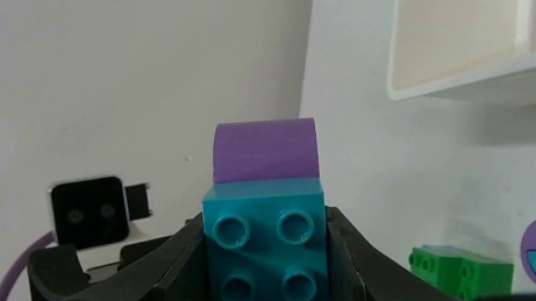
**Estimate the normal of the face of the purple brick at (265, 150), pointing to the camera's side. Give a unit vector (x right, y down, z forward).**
[-0.01, -0.54, -0.84]

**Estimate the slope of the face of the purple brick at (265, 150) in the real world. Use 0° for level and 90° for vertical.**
73 degrees.

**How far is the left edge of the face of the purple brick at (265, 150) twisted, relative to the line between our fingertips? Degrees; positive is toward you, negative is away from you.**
3

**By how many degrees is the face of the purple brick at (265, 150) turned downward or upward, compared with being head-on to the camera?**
Upward by 33 degrees.

